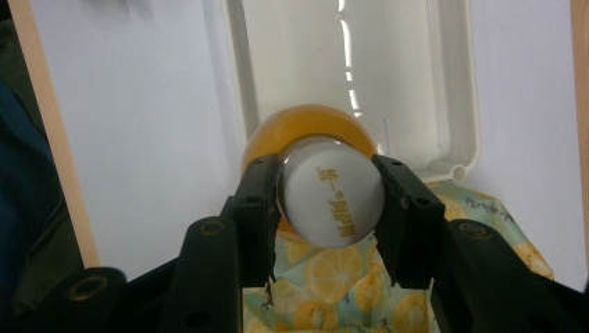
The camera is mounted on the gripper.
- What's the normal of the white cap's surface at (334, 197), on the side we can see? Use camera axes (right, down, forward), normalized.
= x=0.06, y=0.07, z=-1.00
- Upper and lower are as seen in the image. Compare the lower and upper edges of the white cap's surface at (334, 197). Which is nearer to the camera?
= The upper edge.
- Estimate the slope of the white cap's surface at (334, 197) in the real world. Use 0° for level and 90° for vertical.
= 5 deg.
